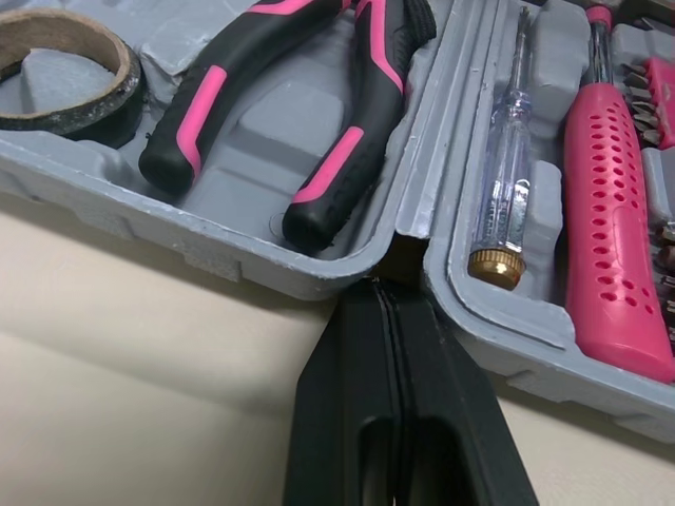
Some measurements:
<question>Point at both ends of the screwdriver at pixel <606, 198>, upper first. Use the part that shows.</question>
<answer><592, 8> and <618, 379></answer>
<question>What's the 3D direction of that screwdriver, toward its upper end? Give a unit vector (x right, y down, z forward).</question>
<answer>(0.31, -0.77, 0.55)</answer>
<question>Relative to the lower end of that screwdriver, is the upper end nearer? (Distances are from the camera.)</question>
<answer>No</answer>
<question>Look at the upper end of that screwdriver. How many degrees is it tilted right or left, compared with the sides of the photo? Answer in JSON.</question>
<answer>{"direction": "left", "degrees": 4}</answer>
